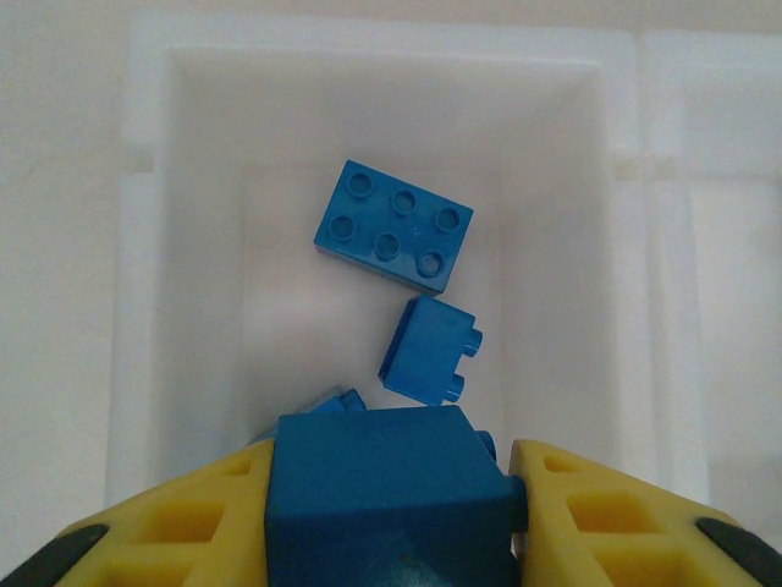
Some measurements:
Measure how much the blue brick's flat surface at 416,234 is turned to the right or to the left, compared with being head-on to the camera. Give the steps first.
Normal (right, down, forward): x=0.04, y=0.02, z=-1.00
Result: 5 deg right
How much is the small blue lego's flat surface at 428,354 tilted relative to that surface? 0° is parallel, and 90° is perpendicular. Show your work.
Normal (right, down, forward): x=0.09, y=-0.06, z=-0.99
Other normal: x=0.04, y=0.02, z=-1.00
Result: 5 deg
